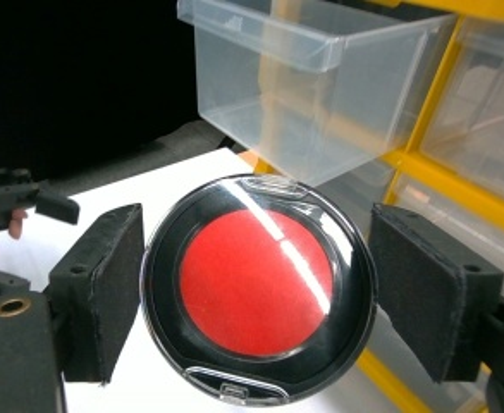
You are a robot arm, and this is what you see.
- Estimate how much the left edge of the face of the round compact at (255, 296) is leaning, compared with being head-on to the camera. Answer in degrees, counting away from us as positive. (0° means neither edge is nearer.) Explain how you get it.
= Normal (right, down, forward): [-0.03, -0.39, -0.92]
Result: 1
